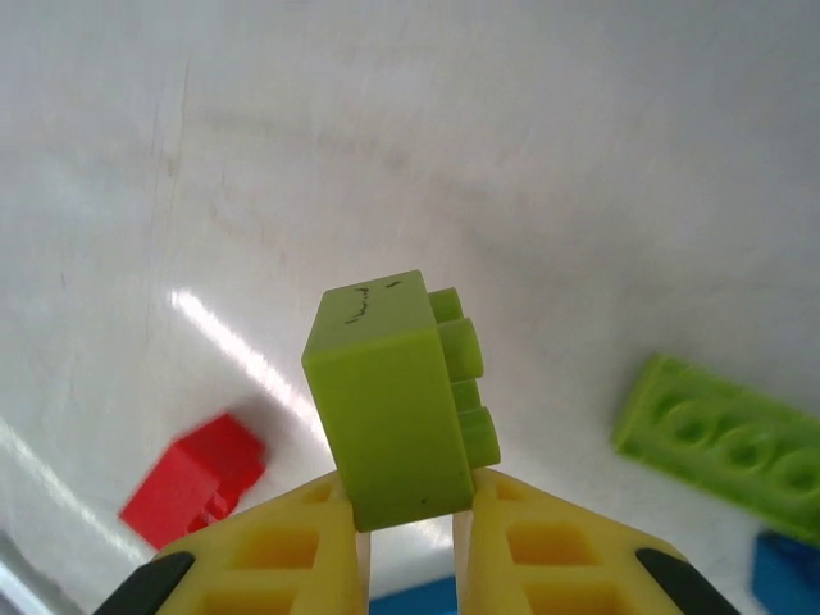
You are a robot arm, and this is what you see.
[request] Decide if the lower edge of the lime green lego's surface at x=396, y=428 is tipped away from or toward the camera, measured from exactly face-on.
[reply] Away
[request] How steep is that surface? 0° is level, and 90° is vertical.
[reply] 20°
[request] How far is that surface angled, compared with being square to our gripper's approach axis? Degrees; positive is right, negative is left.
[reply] 3
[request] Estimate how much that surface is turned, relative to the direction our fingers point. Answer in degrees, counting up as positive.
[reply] 6
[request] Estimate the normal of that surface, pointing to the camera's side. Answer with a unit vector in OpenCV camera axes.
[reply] [0.06, 0.35, -0.94]
